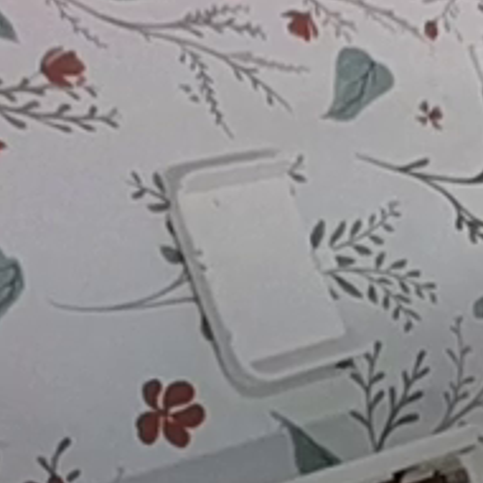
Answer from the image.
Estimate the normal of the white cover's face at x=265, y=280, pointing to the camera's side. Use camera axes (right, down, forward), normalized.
x=0.41, y=-0.41, z=-0.82
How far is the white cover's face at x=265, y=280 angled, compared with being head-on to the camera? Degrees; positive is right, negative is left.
28
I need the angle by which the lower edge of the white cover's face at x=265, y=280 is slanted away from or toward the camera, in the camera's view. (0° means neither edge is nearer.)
24° toward.
